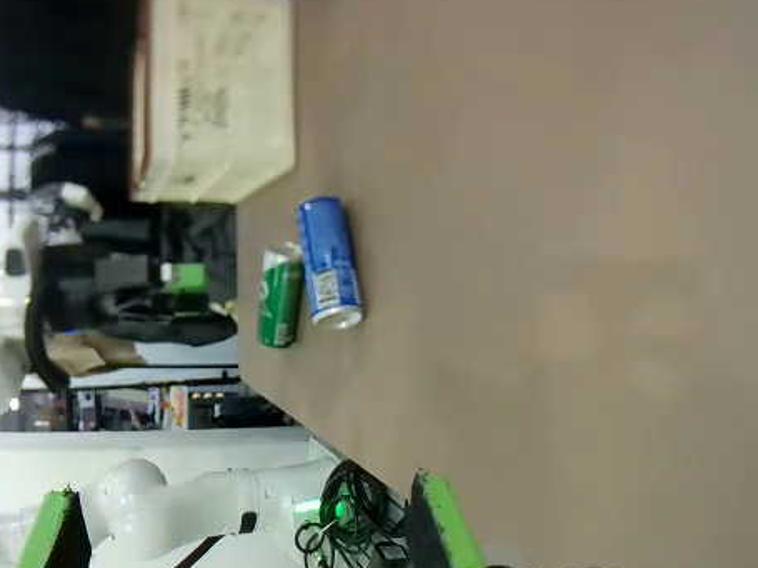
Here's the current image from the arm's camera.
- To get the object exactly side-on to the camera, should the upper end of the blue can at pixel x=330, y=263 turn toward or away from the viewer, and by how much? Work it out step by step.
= Ends: upper x=319, y=197; lower x=340, y=328
Axis, lower to upper (right, down, forward): x=-0.17, y=-0.92, z=0.36
Result: turn it toward the viewer by 24°
